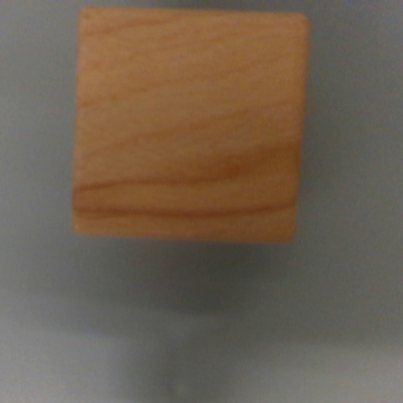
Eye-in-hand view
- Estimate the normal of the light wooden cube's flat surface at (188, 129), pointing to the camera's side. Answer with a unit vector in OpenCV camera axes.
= x=0.06, y=0.04, z=-1.00
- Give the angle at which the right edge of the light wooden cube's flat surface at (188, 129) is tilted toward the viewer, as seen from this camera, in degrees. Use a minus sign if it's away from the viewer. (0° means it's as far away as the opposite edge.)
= -2
